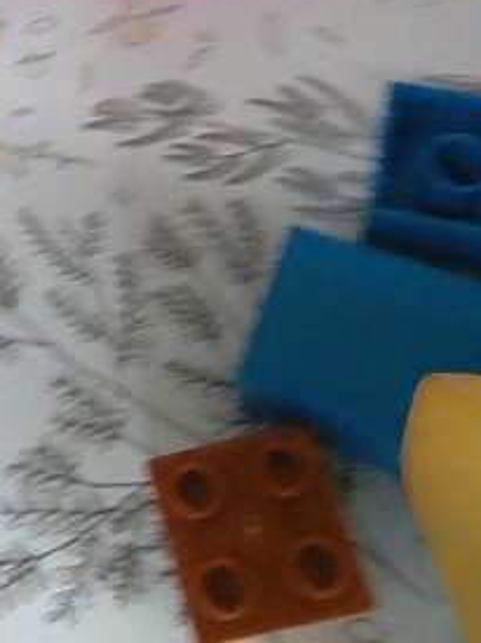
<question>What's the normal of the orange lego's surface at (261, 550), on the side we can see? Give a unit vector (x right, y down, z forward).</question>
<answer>(-0.03, -0.32, -0.95)</answer>
